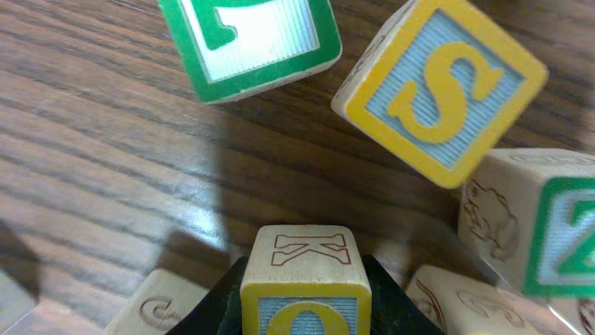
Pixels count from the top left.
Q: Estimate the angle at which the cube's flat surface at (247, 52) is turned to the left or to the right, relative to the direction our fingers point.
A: to the left by 2°
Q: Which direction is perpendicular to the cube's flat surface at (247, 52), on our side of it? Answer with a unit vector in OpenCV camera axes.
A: (-0.04, 0.25, -0.97)
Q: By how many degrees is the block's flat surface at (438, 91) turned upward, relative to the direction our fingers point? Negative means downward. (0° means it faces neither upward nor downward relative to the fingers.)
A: 13
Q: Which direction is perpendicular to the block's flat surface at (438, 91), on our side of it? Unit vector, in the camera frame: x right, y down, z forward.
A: (-0.03, 0.23, -0.97)
